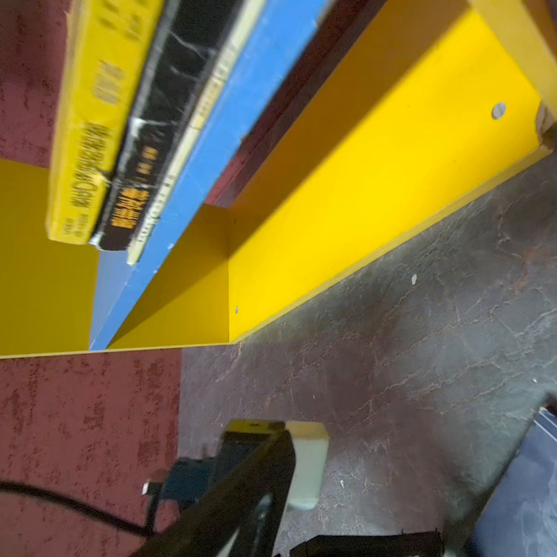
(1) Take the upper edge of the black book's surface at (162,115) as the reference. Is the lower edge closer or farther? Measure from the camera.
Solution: farther
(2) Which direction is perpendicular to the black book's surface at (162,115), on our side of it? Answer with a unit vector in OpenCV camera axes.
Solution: x=-0.02, y=0.92, z=-0.38
